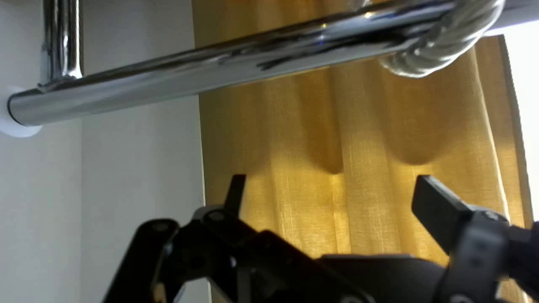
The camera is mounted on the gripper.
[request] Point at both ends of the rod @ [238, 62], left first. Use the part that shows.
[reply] [11, 115] and [455, 11]
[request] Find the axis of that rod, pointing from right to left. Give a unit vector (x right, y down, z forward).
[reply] x=-0.95, y=0.14, z=0.28
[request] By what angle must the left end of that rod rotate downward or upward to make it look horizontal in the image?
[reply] turn it 13 degrees upward
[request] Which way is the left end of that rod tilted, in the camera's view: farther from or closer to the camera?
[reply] farther from the camera
